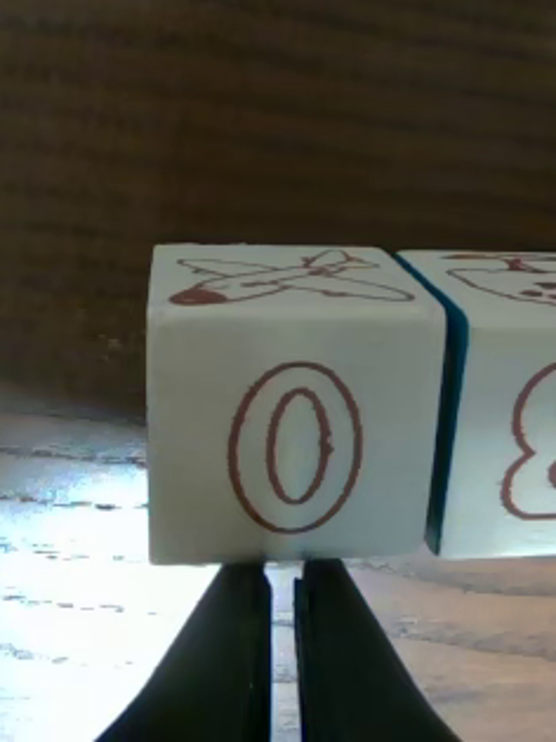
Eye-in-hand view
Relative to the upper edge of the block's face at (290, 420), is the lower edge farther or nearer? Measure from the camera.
farther

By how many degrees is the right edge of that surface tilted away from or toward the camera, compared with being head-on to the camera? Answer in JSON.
{"direction": "away", "degrees": 6}

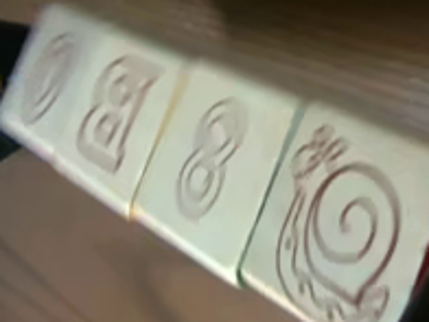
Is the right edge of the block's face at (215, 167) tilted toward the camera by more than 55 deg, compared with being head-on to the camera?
no

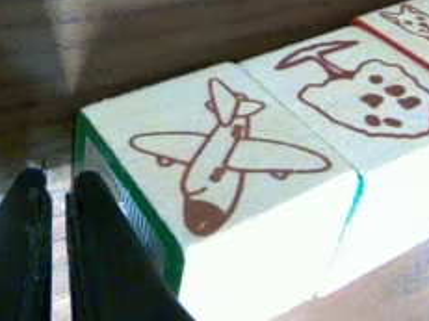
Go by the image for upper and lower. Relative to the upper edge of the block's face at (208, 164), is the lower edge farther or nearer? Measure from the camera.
nearer

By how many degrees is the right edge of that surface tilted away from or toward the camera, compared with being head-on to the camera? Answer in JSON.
{"direction": "away", "degrees": 12}

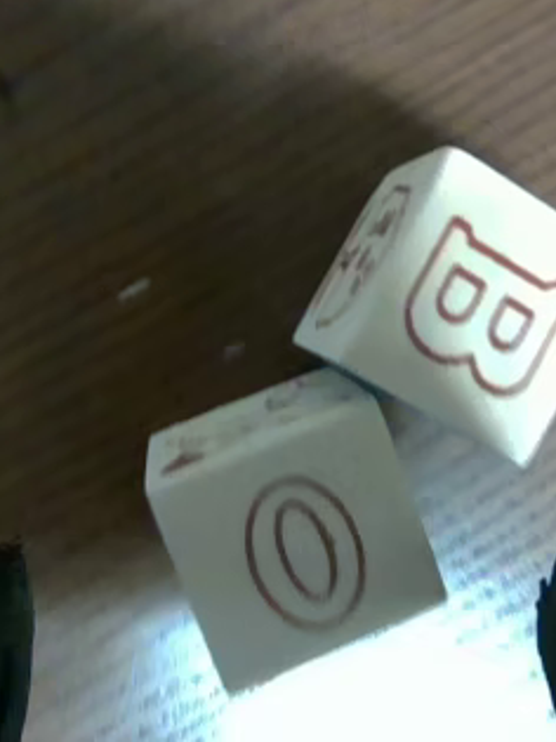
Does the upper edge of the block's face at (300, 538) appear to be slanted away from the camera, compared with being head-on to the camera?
no

